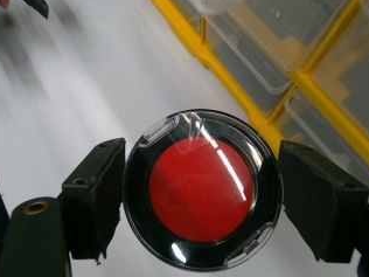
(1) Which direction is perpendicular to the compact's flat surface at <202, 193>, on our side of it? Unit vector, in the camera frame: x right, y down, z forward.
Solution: (0.03, -0.20, -0.98)
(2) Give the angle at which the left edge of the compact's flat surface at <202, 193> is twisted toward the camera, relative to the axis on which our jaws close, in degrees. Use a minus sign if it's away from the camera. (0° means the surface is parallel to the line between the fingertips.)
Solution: -1
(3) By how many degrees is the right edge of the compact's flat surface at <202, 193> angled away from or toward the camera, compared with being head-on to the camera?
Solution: 6° away
